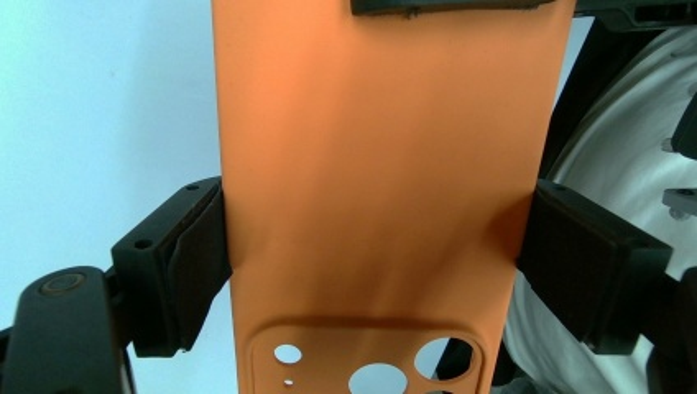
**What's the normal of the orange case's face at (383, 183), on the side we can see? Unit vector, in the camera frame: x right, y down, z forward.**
[-0.01, 0.31, -0.95]

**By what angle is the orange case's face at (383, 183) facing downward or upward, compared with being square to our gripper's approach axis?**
0 degrees

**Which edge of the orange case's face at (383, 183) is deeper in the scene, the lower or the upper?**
lower

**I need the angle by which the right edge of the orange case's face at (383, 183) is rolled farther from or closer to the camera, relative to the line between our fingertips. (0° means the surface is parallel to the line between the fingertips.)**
0 degrees

